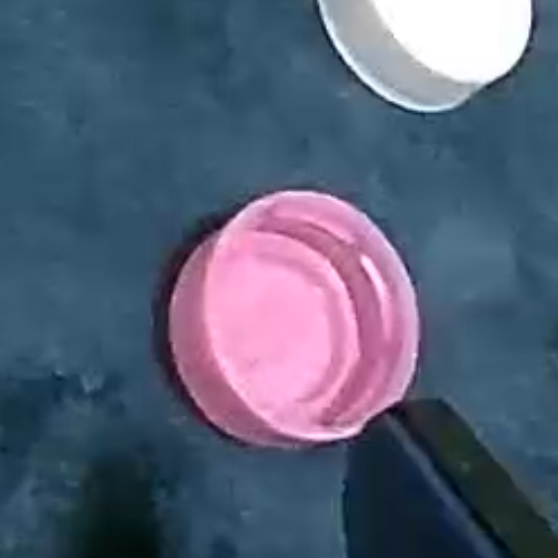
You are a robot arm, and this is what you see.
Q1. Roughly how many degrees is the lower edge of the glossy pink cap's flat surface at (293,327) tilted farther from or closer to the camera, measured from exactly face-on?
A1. 16° closer to the camera

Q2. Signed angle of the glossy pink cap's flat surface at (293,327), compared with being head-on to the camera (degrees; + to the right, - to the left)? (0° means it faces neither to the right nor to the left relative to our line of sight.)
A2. 32

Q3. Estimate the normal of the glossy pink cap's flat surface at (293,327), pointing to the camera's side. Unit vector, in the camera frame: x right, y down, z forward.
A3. (0.50, -0.27, -0.82)

